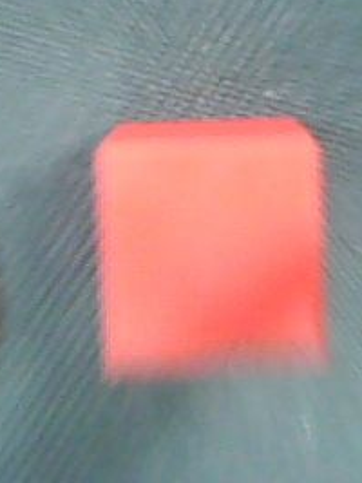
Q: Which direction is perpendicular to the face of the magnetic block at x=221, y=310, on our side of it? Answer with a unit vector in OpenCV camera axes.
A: (0.00, 0.10, -0.99)
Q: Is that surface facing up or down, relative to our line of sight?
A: down
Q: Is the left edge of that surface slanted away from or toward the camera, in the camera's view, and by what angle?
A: toward the camera by 3°
